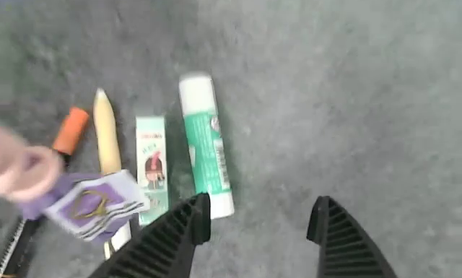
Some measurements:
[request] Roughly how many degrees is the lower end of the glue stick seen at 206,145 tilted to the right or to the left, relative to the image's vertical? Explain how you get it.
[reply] Ends: lower 222,217; upper 190,73
Result: right by 12°
